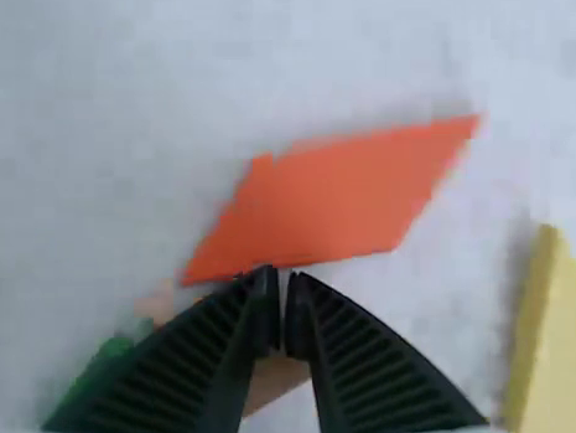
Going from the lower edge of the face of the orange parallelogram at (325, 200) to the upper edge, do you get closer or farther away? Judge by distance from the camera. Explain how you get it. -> Normal (right, down, forward): x=-0.05, y=0.19, z=-0.98
Result: Closer.
